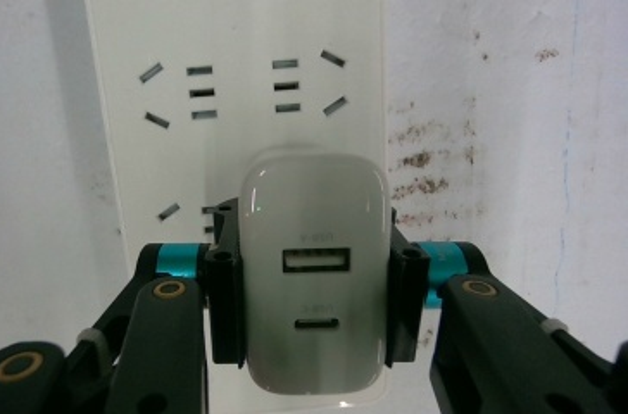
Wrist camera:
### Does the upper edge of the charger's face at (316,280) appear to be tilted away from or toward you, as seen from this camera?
toward

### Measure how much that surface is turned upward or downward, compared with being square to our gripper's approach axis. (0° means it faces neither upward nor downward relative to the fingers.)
9° up

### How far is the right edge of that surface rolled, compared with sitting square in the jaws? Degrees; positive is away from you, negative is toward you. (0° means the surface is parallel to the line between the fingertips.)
-1

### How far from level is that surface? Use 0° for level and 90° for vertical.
3°

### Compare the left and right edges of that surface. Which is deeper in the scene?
right

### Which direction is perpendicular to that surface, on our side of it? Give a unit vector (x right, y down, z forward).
[0.13, 0.16, -0.98]

